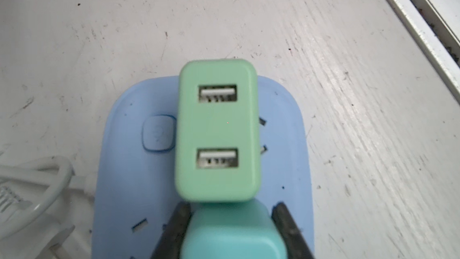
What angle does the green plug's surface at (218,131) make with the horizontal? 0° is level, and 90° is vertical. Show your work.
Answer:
Normal (right, down, forward): (-0.05, -0.04, -1.00)
Up: (-0.07, -0.05, -1.00)
Result: 1°
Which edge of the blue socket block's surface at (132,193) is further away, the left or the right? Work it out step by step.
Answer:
Normal (right, down, forward): (-0.09, -0.04, -1.00)
Result: left
